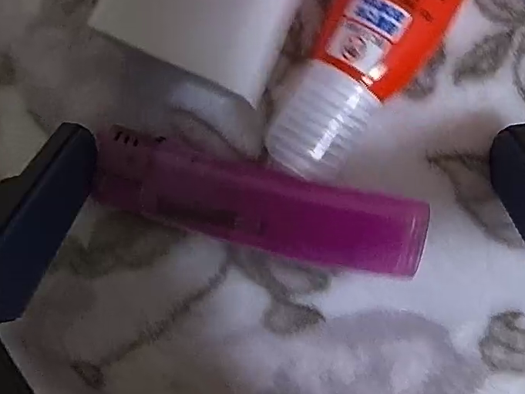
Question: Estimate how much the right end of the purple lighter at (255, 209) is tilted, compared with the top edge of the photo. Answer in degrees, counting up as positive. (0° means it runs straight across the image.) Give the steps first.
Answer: Ends: right (423, 244); left (91, 155)
Result: -15

